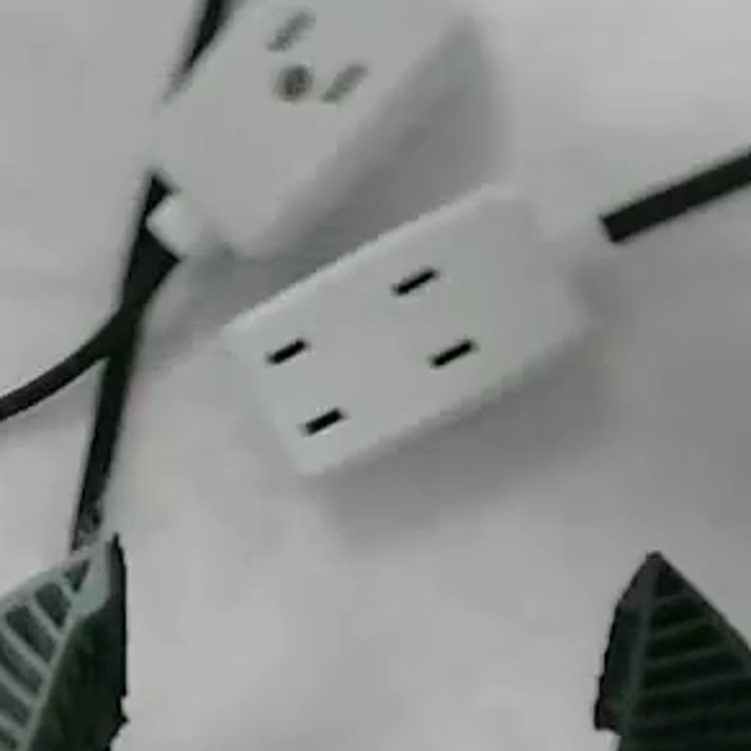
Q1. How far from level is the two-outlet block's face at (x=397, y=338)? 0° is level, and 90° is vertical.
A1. 2 degrees

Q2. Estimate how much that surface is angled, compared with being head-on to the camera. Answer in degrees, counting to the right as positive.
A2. -4

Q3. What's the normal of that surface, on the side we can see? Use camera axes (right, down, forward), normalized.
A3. [-0.09, 0.12, -0.99]

